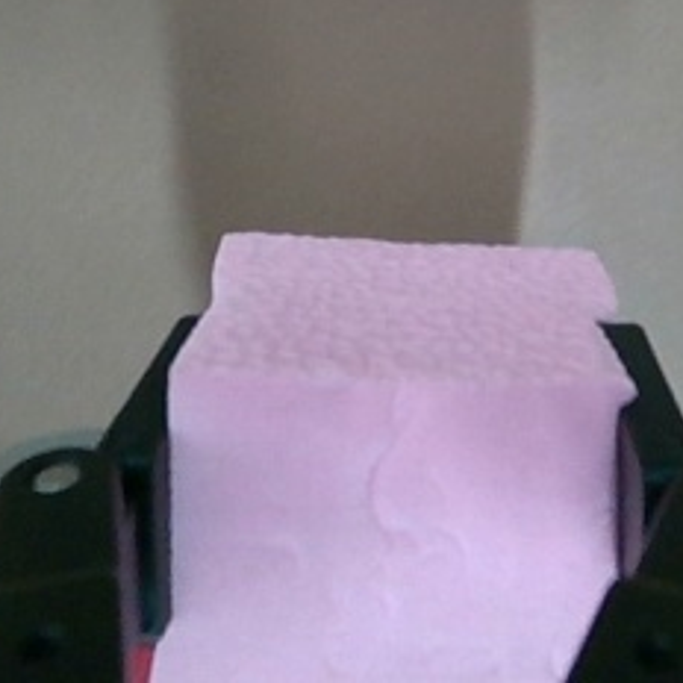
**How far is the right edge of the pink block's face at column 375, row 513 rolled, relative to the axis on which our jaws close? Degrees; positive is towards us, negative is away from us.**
-8

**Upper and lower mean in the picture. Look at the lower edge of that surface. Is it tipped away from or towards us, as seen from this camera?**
away from us

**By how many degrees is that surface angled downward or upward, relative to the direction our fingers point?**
upward by 2°

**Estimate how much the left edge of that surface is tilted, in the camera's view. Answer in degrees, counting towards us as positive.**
4

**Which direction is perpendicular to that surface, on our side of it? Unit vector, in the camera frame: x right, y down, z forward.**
x=0.02, y=0.34, z=-0.94

